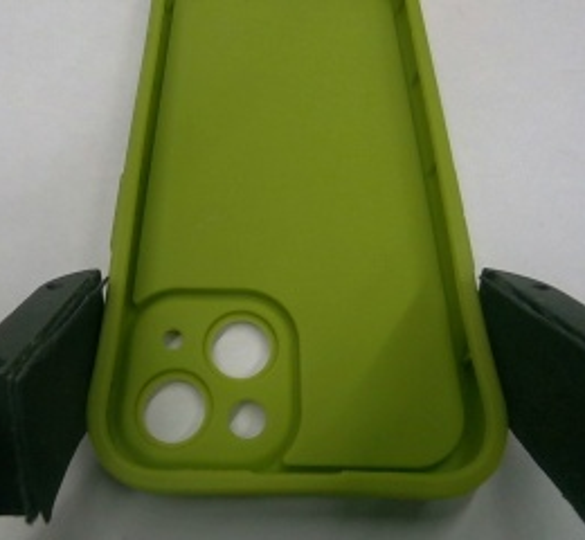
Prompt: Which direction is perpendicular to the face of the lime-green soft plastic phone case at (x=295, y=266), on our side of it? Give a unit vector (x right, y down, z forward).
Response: (0.07, -0.46, -0.89)

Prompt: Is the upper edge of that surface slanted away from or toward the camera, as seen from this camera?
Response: Away

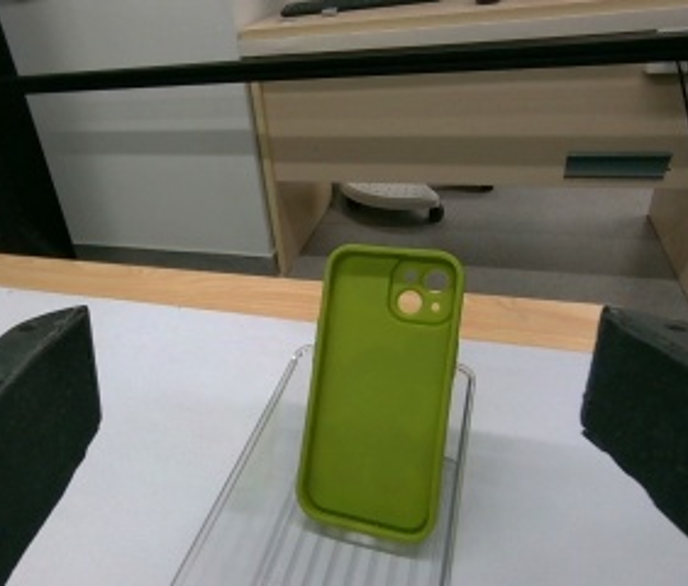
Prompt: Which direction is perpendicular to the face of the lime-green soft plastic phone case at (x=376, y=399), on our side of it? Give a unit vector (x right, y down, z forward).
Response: (-0.22, -0.12, -0.97)

